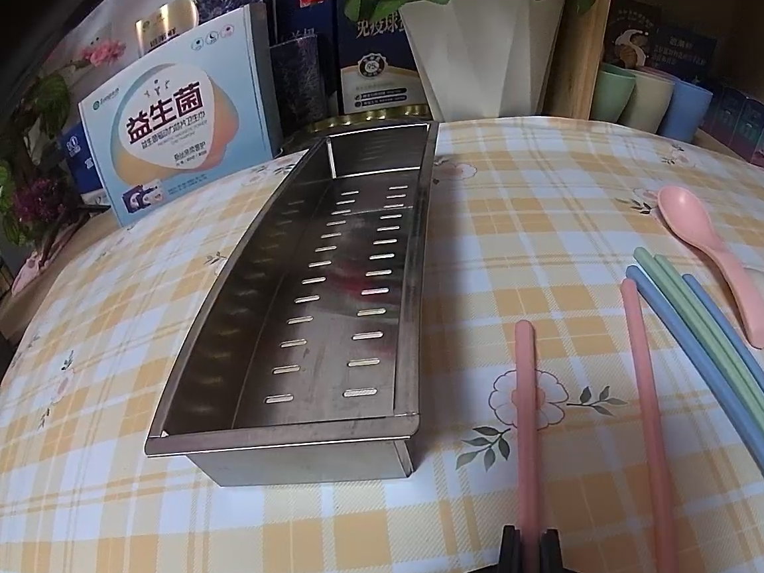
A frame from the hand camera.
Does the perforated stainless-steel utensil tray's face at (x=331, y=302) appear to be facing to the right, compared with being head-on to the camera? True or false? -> false
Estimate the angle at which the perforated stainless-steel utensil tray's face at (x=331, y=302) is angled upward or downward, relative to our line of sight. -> up by 51°
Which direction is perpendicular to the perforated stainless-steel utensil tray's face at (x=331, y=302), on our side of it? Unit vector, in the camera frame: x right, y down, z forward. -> [-0.16, -0.78, -0.60]
